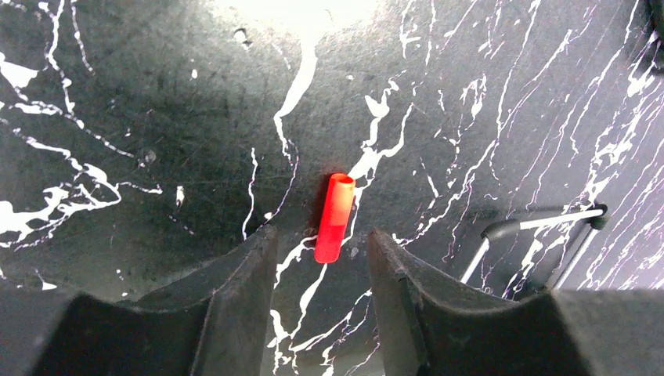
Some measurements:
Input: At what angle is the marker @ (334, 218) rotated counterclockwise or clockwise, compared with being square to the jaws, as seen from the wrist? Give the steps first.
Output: Ends: upper (344, 174); lower (324, 264)
Axis, lower to upper (right, down, forward): x=0.19, y=-0.88, z=-0.43
Fingers: x=-0.01, y=-0.76, z=0.65
Result: clockwise by 11°
